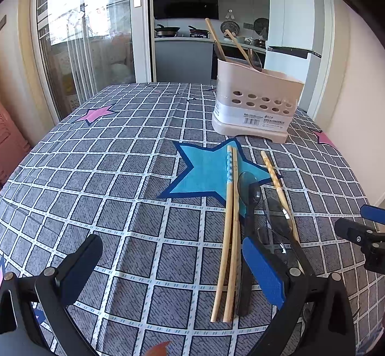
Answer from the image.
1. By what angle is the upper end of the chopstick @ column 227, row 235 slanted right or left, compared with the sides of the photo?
right by 6°
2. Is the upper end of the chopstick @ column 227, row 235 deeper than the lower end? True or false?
true
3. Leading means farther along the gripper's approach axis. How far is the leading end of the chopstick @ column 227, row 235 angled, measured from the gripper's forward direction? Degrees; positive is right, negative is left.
17
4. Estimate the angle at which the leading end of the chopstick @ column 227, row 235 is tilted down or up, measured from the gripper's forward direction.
up by 35°
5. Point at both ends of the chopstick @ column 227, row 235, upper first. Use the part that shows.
column 230, row 145 and column 212, row 322
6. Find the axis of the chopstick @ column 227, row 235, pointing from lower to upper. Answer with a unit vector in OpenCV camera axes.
x=0.17, y=-0.71, z=0.68
